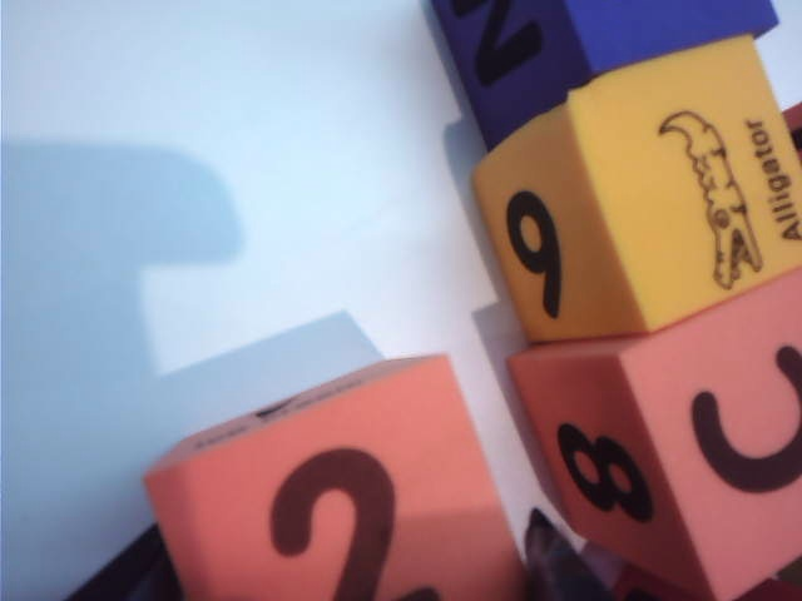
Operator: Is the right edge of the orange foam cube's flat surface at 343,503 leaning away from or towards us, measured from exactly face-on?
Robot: Away
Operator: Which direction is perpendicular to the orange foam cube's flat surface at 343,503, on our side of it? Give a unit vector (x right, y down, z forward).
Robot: (0.23, -0.11, -0.97)
